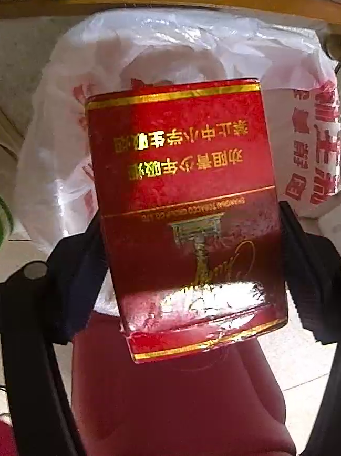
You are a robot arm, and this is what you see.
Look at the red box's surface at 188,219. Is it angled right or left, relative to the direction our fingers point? Right
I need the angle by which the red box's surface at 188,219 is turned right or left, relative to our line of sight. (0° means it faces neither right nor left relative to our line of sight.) Right by 10°
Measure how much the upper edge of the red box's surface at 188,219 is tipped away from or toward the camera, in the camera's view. Toward by 10°
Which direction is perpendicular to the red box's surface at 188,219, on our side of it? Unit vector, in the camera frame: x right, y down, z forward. [0.12, 0.20, -0.97]
